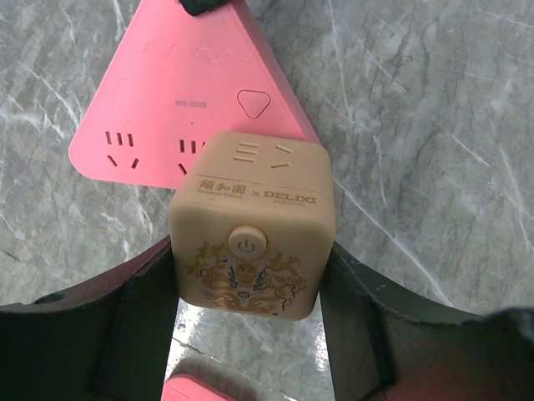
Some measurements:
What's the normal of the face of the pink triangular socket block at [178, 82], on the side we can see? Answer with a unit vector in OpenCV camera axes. (-0.13, 0.46, -0.88)
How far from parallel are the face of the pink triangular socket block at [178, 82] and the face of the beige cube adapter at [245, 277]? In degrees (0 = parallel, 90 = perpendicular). 6°.
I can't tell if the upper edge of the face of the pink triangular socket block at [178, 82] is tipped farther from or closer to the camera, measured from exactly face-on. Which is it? Closer to the camera.
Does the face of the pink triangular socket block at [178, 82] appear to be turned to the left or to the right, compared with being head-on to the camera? To the left.
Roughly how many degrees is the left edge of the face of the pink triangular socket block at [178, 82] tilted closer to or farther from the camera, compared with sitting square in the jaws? Farther from the camera by 7°.
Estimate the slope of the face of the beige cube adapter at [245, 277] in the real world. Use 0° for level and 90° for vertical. 36°.
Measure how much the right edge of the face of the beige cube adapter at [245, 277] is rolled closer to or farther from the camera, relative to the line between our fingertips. Closer to the camera by 4°.
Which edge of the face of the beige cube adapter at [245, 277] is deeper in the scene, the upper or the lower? The lower edge.
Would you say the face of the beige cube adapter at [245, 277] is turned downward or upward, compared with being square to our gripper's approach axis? Upward.
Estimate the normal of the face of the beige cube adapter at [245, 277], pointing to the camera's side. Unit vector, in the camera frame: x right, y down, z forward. (-0.08, 0.54, -0.84)
